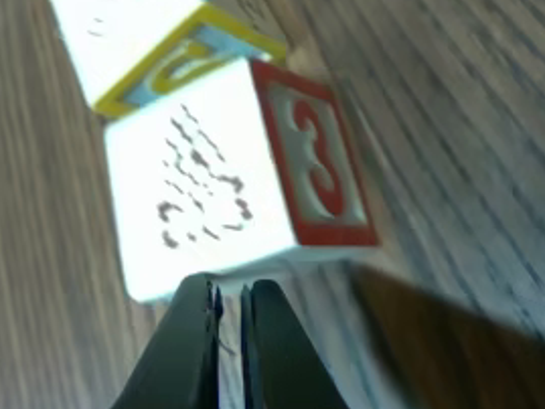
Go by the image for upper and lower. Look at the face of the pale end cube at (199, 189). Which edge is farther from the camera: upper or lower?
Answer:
Upper
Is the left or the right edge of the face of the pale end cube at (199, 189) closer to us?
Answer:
Right
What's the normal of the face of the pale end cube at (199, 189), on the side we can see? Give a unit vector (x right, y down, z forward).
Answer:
(-0.52, -0.10, -0.85)
